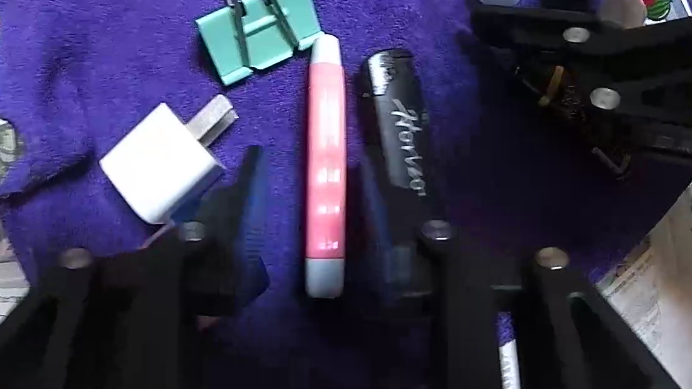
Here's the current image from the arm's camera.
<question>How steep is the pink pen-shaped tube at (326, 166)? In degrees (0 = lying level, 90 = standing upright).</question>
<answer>1 degree</answer>
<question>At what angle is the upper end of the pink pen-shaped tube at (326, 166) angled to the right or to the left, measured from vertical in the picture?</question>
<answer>0 degrees</answer>
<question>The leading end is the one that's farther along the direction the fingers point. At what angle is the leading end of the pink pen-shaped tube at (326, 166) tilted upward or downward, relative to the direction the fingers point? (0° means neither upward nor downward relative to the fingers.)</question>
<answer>Up by 50 degrees</answer>
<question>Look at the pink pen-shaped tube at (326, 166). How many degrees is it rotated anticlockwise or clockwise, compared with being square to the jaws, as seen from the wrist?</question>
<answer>Clockwise by 1 degree</answer>
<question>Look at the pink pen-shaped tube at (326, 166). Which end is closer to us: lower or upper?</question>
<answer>Lower</answer>
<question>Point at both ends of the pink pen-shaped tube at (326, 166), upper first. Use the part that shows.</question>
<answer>(326, 33) and (324, 298)</answer>
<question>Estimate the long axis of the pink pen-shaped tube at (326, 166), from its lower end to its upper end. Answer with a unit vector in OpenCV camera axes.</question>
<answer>(-0.01, -1.00, 0.08)</answer>
